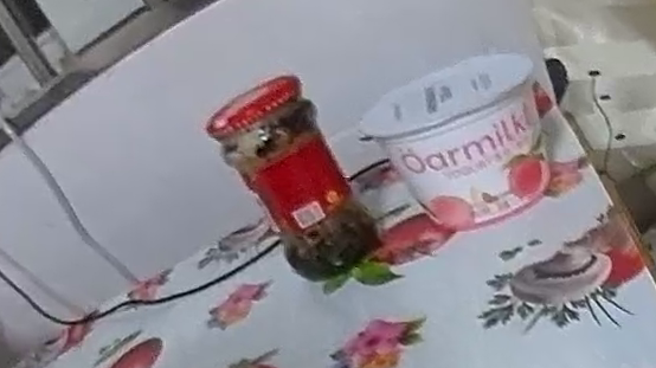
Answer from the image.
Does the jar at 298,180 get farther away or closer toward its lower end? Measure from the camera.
farther away
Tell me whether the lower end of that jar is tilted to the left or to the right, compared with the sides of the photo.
right
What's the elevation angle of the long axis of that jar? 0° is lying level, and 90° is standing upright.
88 degrees
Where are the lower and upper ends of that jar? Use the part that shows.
348,271 and 247,91
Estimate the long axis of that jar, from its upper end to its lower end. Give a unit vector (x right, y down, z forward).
x=0.44, y=0.83, z=0.34
